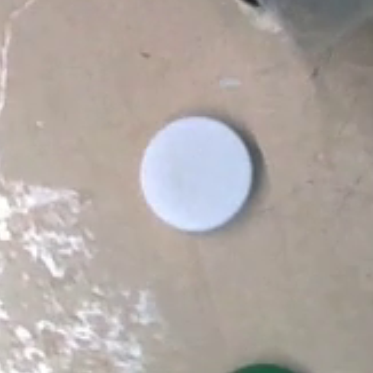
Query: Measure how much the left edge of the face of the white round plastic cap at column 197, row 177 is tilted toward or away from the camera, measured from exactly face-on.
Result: 2° away
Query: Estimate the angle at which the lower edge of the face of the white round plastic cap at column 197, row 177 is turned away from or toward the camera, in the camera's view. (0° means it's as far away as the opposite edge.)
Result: 4° toward
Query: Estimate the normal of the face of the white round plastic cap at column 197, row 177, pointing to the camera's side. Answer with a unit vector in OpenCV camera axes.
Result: [-0.05, -0.06, -1.00]
